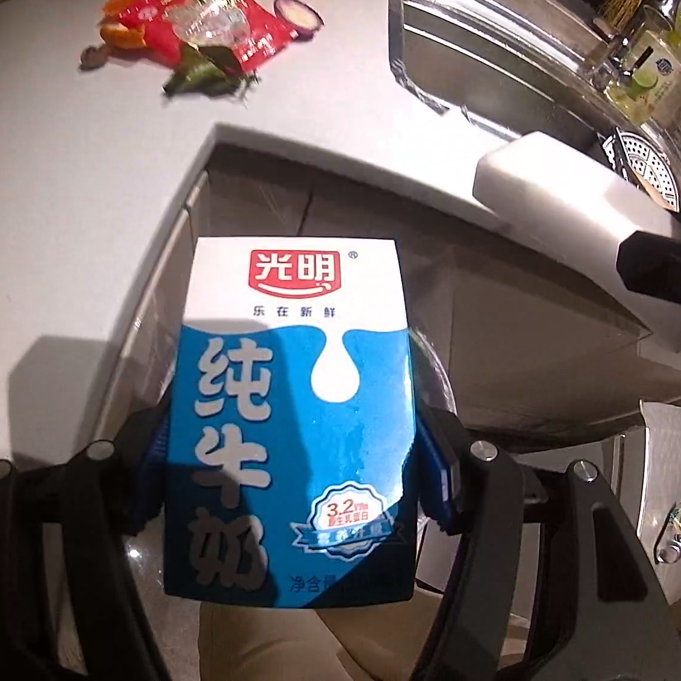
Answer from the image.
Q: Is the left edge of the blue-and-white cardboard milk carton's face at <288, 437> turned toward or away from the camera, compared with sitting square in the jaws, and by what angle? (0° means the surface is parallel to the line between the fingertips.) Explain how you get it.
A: Normal (right, down, forward): (0.12, -0.37, -0.92)
Line between the fingertips: (0.99, 0.00, 0.15)
Result: 1 deg away from the camera
